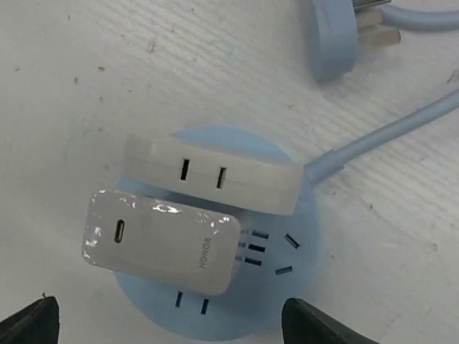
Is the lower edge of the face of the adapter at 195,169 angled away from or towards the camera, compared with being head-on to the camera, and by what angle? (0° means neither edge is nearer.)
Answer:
0°
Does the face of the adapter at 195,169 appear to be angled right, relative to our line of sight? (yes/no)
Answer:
No
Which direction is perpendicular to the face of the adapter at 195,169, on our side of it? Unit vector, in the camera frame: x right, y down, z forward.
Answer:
(-0.12, 0.01, -0.99)
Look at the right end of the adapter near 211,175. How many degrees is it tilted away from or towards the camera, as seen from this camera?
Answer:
7° towards the camera
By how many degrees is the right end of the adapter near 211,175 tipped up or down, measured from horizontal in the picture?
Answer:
12° down
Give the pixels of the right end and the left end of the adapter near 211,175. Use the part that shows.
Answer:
300,193 and 123,156
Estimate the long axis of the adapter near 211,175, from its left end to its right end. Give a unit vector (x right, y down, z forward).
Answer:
(0.97, 0.21, -0.09)
